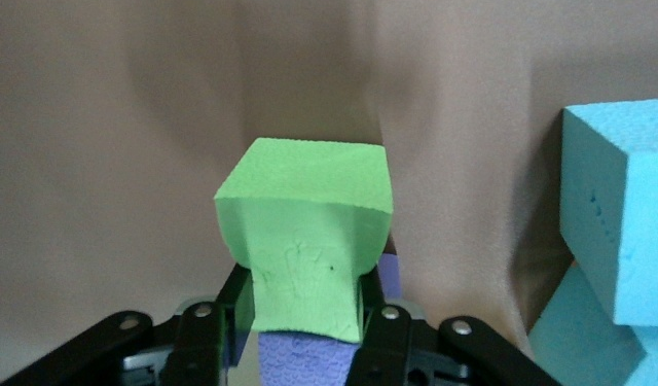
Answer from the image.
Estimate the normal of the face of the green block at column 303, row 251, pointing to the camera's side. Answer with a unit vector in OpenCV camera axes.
x=-0.09, y=0.46, z=-0.88
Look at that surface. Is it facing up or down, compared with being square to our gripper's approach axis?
down
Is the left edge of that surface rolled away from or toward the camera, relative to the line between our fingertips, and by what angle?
away from the camera by 5 deg
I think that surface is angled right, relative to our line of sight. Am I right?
no
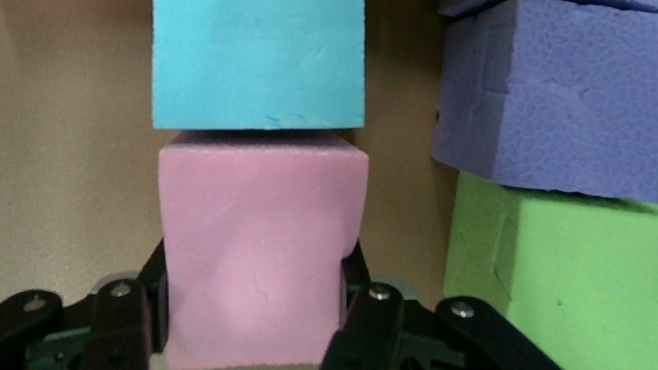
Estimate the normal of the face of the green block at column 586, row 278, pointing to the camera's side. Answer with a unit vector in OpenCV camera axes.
x=0.08, y=0.21, z=-0.98
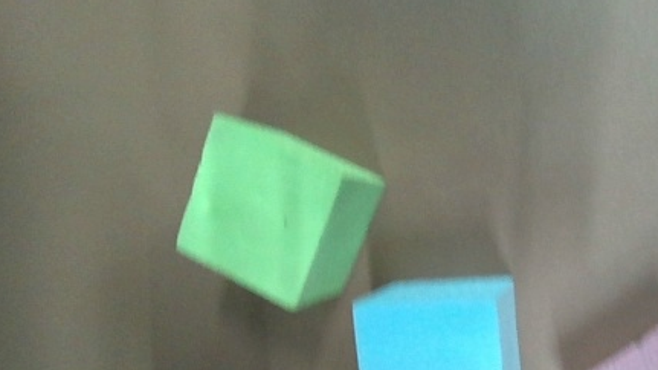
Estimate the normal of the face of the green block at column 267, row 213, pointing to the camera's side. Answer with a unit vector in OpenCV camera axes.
x=-0.39, y=-0.01, z=-0.92
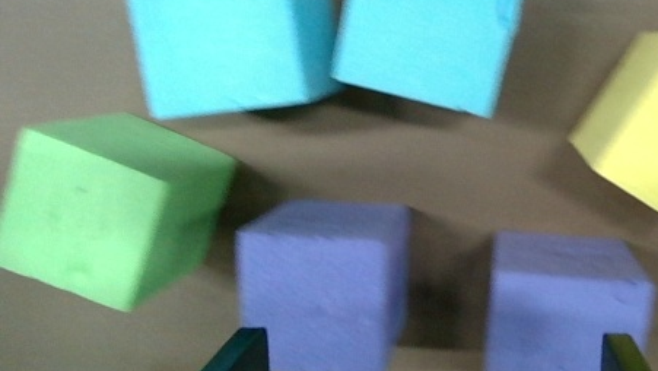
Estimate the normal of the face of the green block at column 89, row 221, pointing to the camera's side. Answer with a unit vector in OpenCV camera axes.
x=-0.26, y=0.25, z=-0.93
